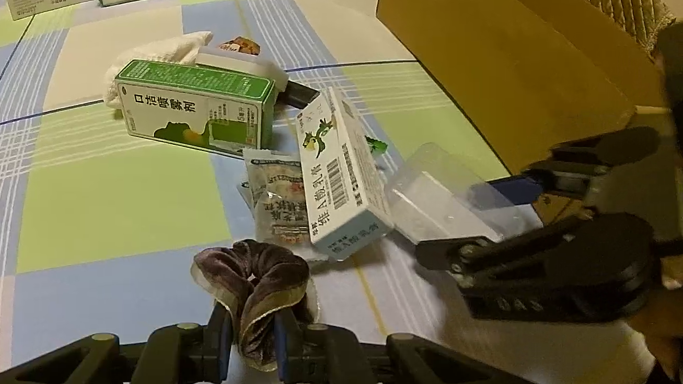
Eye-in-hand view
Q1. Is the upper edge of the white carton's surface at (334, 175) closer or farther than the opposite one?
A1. Farther

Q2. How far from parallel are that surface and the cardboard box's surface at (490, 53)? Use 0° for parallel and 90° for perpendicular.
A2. 47 deg

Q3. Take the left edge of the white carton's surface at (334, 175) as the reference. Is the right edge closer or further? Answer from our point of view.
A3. Closer

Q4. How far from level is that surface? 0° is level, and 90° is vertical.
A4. 50 deg

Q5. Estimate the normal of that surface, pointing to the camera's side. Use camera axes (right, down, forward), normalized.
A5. (-0.62, -0.48, -0.61)

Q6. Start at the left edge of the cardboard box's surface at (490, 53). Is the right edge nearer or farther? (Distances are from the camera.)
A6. Nearer

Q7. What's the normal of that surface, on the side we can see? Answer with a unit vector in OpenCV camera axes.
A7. (-0.92, 0.20, -0.34)

